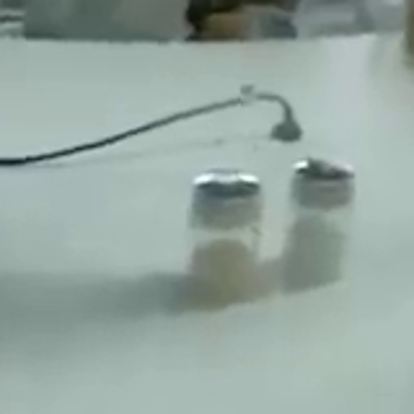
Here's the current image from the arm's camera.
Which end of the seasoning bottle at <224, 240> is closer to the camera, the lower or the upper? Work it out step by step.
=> Ends: lower <225, 308>; upper <224, 172>
Axis, upper to lower (right, down, forward): [0.00, 0.89, 0.46]
Result: the upper end
